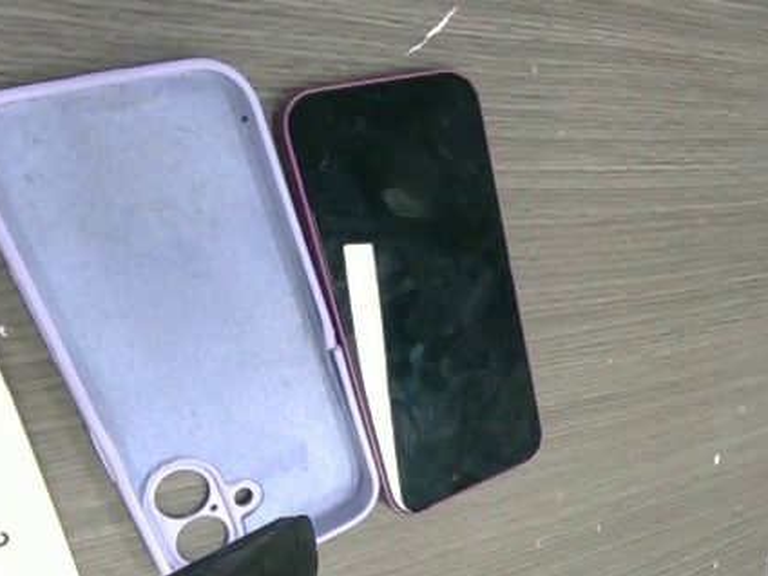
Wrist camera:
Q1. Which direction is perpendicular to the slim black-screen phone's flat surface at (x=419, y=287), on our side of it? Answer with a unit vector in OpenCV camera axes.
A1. (0.42, 0.07, -0.91)

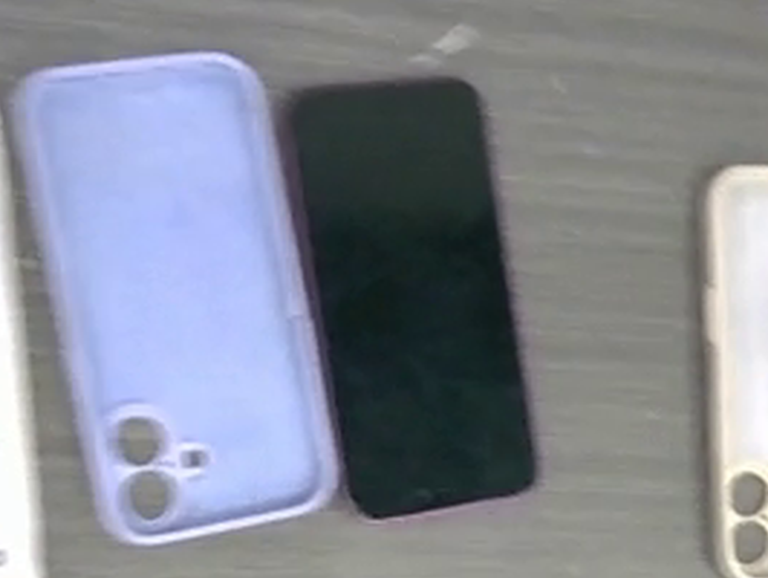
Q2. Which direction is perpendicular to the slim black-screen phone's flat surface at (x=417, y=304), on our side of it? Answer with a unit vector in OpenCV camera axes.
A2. (0.18, -0.20, -0.96)

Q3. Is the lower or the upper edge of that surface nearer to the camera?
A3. lower

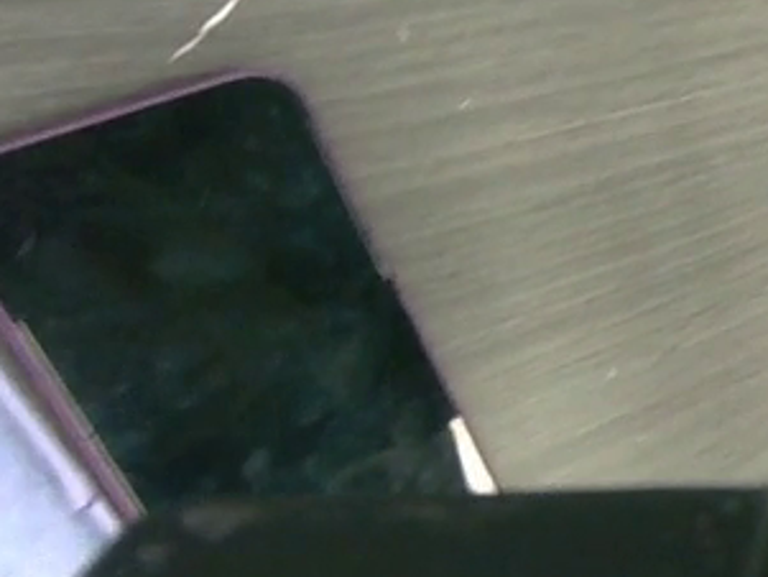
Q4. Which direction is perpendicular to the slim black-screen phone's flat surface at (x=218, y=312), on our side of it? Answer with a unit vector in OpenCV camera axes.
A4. (0.36, 0.13, -0.92)

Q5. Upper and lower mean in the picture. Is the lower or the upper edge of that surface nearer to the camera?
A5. upper

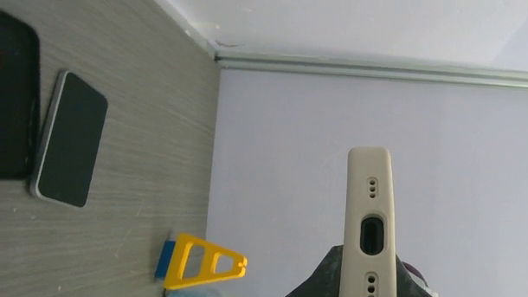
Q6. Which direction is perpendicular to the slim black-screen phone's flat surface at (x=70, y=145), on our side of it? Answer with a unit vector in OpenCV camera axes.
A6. (0.96, 0.03, -0.27)

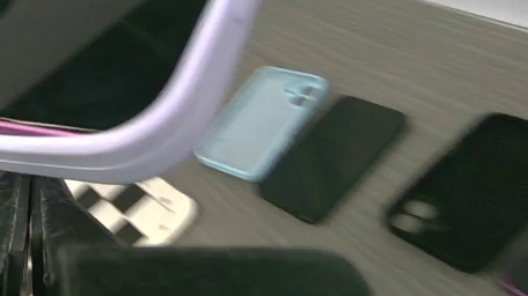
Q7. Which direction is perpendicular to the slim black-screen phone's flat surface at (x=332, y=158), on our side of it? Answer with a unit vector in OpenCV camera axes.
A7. (-0.14, -0.64, -0.75)

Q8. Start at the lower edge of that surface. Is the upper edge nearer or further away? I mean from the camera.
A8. further away

